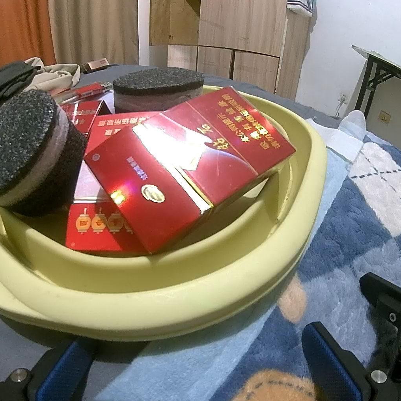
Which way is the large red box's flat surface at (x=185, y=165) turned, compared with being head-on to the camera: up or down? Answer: Up.
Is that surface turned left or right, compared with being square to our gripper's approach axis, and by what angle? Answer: Right by 4°.
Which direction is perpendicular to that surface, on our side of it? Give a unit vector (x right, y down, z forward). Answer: (0.08, -0.34, -0.94)
